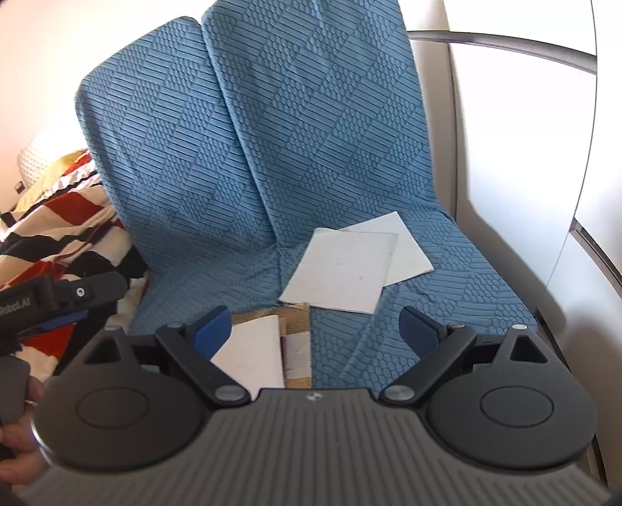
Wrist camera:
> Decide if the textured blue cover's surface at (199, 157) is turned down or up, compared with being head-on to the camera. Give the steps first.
Normal (right, down, forward): [-0.06, 0.57, -0.82]
Result: Down.
